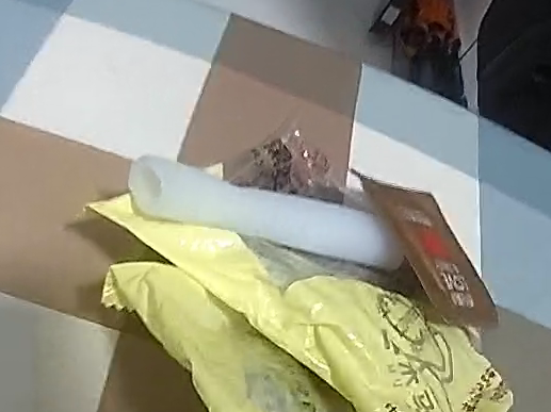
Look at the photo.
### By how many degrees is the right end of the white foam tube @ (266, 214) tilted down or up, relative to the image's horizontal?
15 deg down

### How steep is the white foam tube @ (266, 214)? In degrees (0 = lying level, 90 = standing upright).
4 deg

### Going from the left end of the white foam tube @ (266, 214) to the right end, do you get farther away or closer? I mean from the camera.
farther away

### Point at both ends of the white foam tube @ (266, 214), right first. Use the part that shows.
(403, 253) and (127, 180)

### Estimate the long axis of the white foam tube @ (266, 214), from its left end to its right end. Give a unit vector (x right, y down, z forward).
x=0.90, y=0.25, z=0.36

